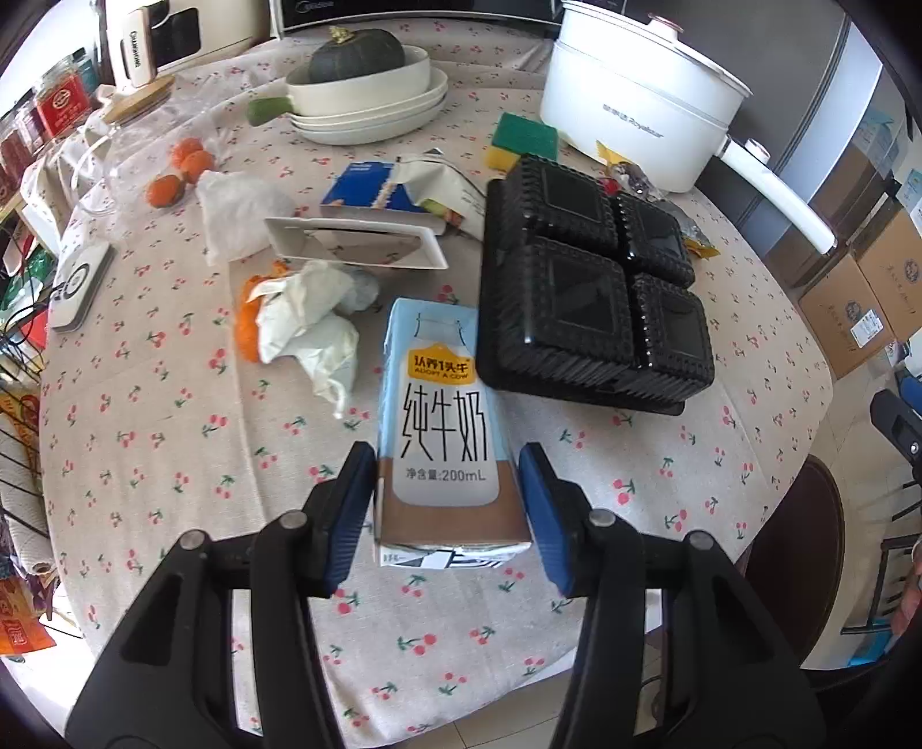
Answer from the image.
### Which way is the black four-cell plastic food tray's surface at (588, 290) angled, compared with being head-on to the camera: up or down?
up

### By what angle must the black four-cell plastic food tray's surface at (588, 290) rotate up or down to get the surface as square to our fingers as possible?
turn it 32° down

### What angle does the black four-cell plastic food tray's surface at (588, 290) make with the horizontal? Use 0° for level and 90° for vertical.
11°

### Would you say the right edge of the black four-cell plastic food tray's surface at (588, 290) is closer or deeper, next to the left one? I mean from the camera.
deeper

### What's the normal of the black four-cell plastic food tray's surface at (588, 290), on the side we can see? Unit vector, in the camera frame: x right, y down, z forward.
x=0.21, y=-0.25, z=-0.95

